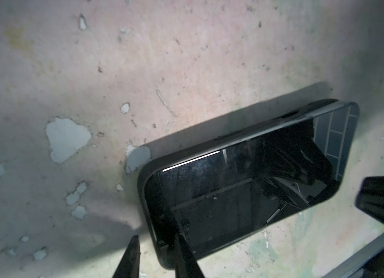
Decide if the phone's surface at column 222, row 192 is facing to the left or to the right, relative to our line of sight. Right
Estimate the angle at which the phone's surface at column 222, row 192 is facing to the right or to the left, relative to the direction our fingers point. 13 degrees right
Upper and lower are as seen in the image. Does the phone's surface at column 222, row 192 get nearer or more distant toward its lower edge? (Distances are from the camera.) More distant
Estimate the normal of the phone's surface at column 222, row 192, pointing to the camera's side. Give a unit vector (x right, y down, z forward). (0.45, 0.15, -0.88)
